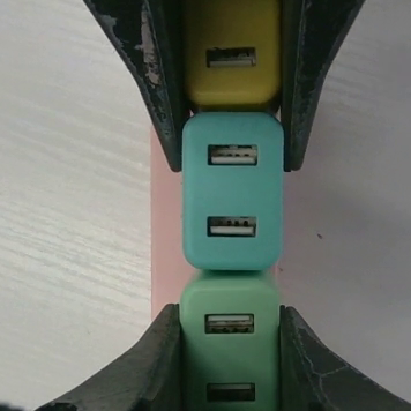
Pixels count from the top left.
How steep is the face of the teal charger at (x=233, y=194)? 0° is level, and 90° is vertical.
4°
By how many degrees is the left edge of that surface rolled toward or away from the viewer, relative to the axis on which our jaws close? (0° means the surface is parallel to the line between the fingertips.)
toward by 1°
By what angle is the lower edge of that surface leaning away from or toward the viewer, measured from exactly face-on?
toward by 4°
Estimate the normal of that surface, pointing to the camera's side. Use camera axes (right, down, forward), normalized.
[-0.04, -0.04, -1.00]
